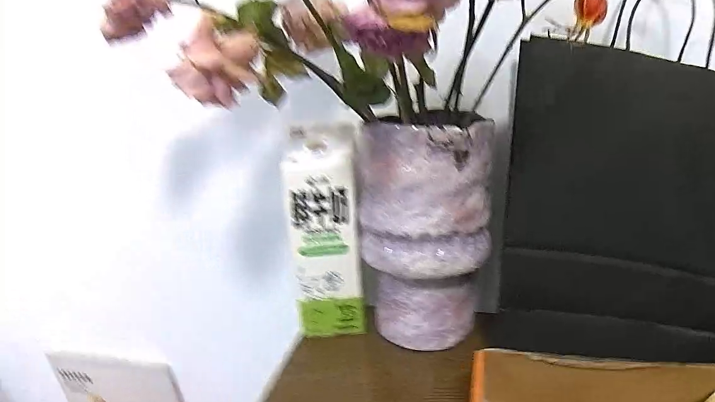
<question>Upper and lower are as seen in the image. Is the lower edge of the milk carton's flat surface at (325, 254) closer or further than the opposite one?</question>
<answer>further</answer>
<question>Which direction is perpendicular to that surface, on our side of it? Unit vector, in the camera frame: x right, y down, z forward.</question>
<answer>[-0.07, 0.29, -0.96]</answer>
